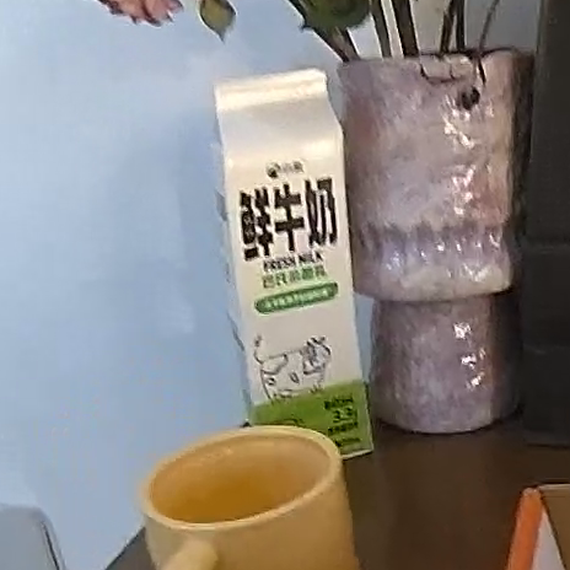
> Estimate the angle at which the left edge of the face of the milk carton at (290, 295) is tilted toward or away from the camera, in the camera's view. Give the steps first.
Normal (right, down, forward): (0.18, 0.20, -0.96)
Result: 11° toward
